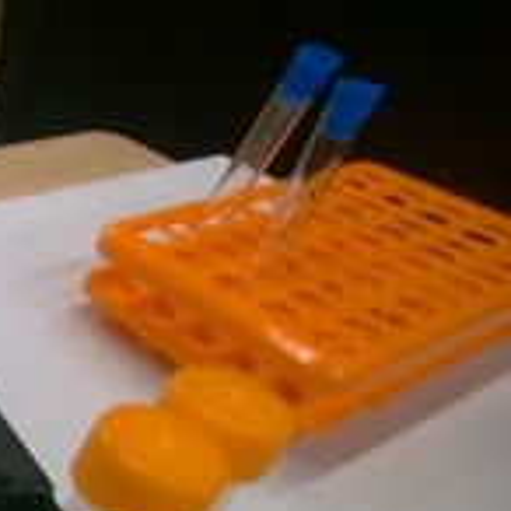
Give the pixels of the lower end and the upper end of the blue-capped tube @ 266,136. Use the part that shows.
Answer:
212,215 and 327,47
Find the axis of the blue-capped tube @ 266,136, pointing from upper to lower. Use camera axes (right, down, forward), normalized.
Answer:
[-0.45, 0.69, 0.56]
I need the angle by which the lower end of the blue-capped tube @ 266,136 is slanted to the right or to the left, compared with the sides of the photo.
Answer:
34 deg left
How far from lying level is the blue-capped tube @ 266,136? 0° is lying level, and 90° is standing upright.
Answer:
76 deg
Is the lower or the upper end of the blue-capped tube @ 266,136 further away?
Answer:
lower
